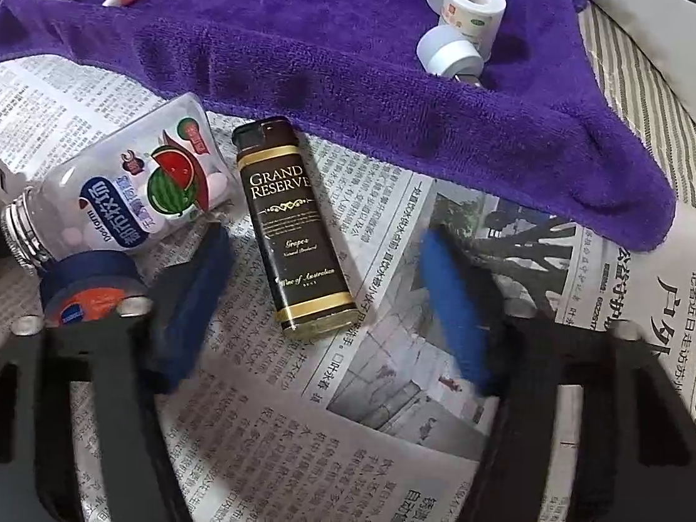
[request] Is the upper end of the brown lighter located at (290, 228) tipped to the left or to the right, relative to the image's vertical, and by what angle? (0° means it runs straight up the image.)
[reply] 17 degrees left
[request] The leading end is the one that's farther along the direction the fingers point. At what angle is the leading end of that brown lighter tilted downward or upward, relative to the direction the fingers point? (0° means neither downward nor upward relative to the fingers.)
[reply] 37 degrees up
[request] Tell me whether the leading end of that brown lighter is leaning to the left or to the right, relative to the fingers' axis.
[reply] left
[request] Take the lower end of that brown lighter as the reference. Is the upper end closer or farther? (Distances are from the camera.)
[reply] farther
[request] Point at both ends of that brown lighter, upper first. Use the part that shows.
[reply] (258, 120) and (325, 335)
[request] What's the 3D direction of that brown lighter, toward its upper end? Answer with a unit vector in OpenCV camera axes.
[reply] x=-0.34, y=-0.89, z=0.30
